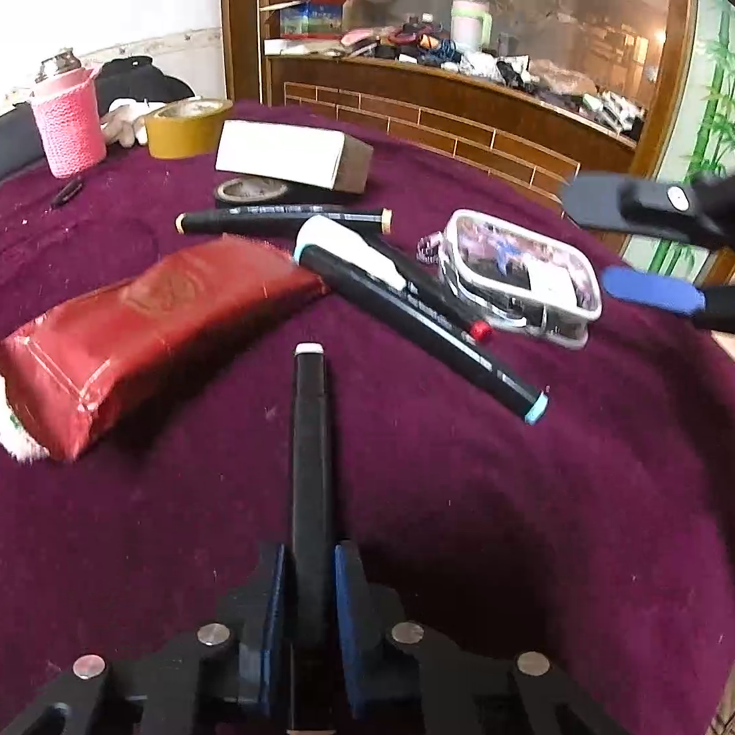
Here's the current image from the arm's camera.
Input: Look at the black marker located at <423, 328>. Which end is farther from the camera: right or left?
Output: the left end
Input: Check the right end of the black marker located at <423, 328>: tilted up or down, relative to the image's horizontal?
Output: down
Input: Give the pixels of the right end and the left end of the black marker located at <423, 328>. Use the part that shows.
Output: <541, 416> and <297, 252>
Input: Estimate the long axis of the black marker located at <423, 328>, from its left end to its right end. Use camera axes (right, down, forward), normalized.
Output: (0.77, 0.56, -0.31)
